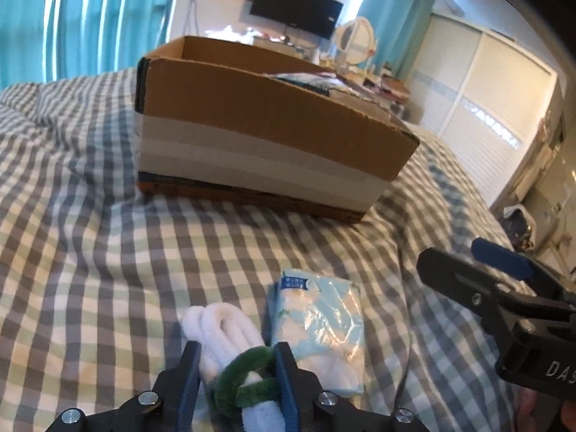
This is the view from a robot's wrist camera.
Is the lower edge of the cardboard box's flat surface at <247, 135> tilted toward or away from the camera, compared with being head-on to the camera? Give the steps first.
Normal (right, down, forward): (0.16, 0.69, -0.71)
Result: Away

